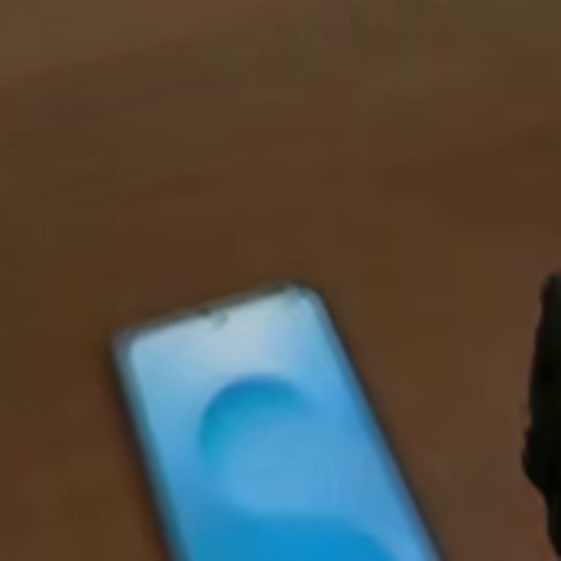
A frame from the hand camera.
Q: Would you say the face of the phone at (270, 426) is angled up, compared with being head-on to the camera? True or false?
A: true
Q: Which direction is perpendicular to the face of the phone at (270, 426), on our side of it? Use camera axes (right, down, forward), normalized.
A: (-0.01, -0.49, -0.87)
